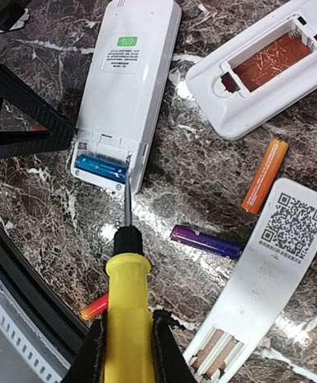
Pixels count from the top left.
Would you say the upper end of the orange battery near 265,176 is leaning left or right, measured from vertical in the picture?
Right.

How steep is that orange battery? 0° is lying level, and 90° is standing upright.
0°.

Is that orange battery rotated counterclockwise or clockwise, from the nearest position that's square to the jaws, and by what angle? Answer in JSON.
{"direction": "clockwise", "degrees": 22}

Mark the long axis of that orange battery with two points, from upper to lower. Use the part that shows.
281,140 and 248,212

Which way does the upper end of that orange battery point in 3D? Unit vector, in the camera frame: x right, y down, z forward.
(0.40, -0.89, -0.22)

